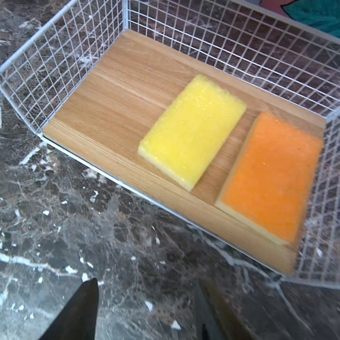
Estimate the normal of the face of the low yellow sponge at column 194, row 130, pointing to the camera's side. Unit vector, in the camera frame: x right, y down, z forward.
[0.19, -0.37, -0.91]

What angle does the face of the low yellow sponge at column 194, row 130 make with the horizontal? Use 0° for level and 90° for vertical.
2 degrees

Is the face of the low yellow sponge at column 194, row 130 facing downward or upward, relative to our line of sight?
up

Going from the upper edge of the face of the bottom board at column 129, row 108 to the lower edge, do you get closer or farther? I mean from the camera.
closer

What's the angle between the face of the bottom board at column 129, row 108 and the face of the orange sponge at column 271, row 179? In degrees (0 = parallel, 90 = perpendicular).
1 degree

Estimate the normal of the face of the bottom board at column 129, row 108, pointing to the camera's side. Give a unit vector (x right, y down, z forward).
[0.17, -0.38, -0.91]

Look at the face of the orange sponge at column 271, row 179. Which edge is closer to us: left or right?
left

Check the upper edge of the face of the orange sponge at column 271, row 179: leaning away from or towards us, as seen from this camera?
away

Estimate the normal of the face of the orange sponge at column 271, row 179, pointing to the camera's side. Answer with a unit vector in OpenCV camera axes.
[0.15, -0.38, -0.91]

